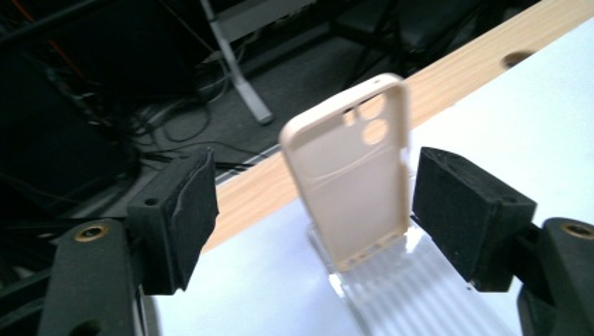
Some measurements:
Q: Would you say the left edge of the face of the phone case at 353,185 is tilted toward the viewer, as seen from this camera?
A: Yes.
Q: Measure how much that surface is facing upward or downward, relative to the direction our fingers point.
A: 21° down.
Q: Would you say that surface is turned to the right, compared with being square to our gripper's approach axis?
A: Yes.
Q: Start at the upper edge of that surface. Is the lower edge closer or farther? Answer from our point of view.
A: Farther.
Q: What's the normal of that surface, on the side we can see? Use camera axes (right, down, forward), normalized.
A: x=0.39, y=0.57, z=-0.72
